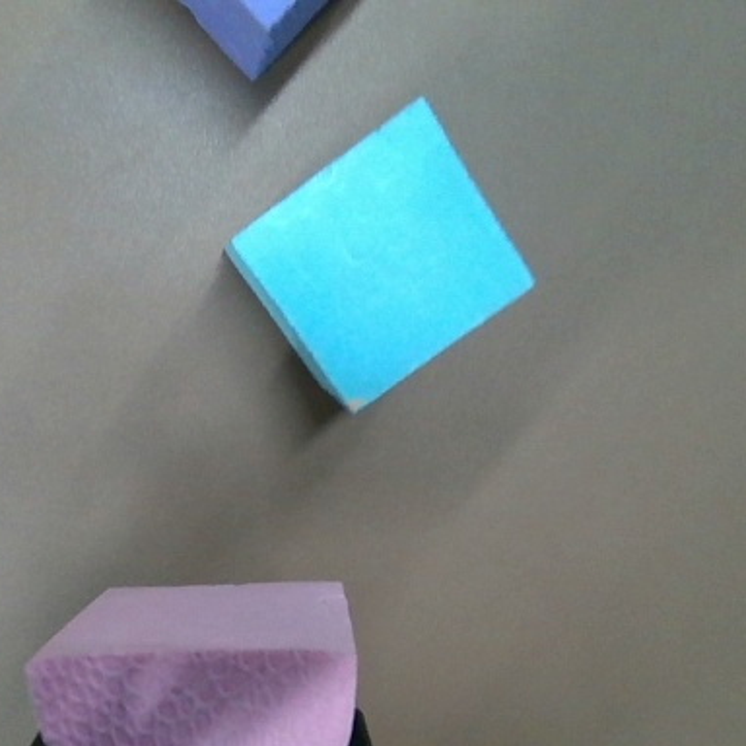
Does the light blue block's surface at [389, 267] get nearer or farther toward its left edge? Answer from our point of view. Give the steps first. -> Normal (right, down, forward): [0.23, 0.12, -0.97]
Result: nearer
